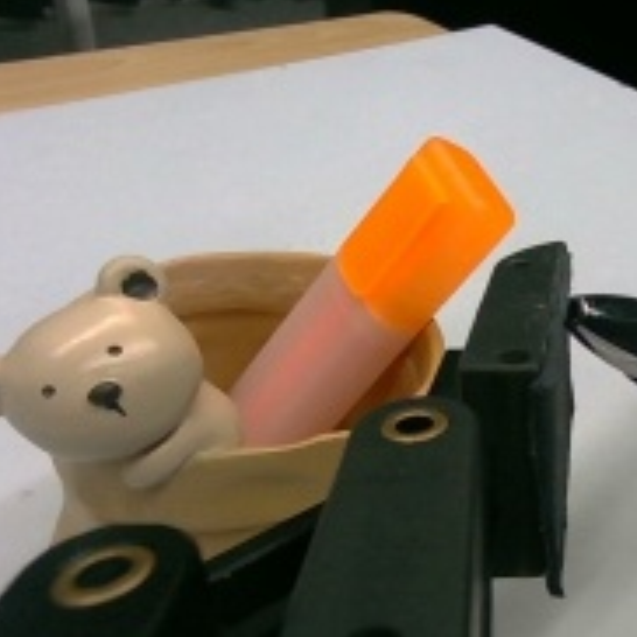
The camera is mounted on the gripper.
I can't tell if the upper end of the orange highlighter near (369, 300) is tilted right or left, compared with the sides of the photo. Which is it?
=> right
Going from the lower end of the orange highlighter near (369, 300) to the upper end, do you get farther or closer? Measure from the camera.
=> closer
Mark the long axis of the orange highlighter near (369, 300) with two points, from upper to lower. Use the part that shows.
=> (482, 165) and (248, 445)
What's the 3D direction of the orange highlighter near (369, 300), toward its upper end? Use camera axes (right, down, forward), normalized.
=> x=0.53, y=-0.69, z=-0.50
